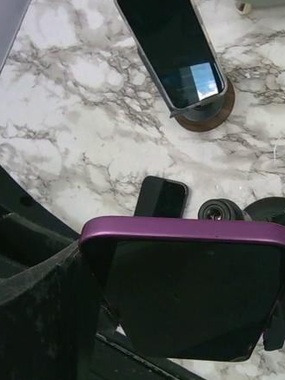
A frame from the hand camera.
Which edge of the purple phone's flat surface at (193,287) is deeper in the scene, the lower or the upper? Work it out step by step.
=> Normal (right, down, forward): (-0.15, 0.74, -0.65)
Result: lower
